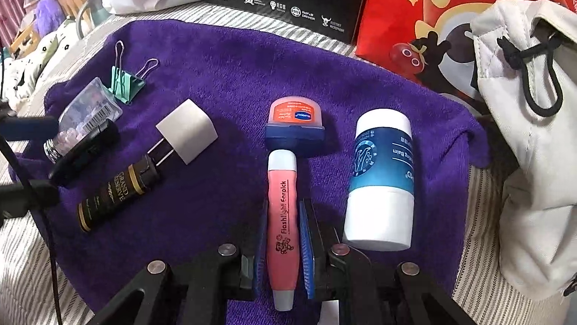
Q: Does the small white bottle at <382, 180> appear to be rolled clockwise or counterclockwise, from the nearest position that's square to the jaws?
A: Clockwise.
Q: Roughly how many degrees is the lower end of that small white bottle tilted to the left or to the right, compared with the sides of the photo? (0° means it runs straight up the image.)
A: 5° to the left.
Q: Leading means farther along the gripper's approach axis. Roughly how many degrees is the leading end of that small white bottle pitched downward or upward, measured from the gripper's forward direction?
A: 47° upward.
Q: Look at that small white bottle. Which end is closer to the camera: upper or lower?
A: The lower end.
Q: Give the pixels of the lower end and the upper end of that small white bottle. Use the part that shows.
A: <373, 250> and <385, 109>
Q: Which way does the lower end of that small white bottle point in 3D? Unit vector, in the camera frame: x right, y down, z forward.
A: x=-0.25, y=0.88, z=-0.41
